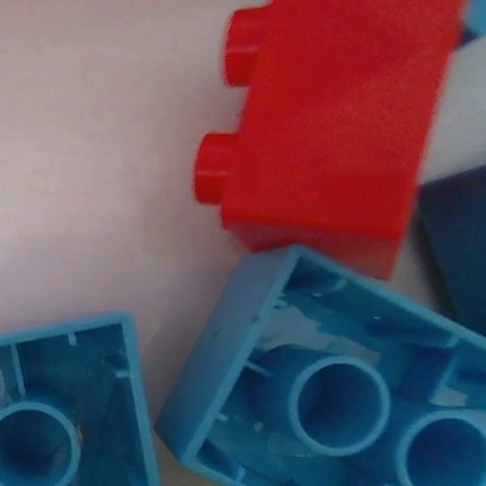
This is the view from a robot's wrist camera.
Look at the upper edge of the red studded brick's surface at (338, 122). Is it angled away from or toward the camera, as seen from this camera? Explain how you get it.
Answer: Normal (right, down, forward): x=-0.03, y=-0.09, z=-1.00
Result: Away
